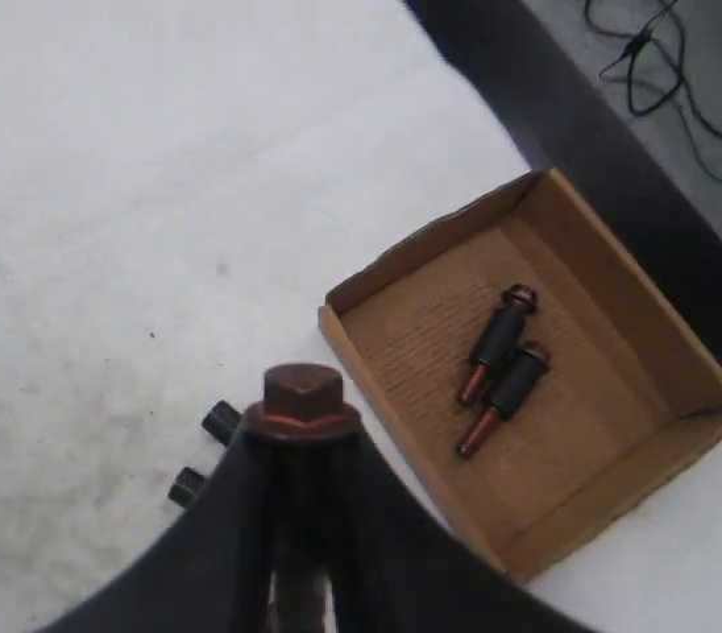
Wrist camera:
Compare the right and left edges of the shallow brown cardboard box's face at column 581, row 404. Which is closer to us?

Left.

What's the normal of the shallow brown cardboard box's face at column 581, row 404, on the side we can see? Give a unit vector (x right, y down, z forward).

x=0.14, y=-0.23, z=-0.96

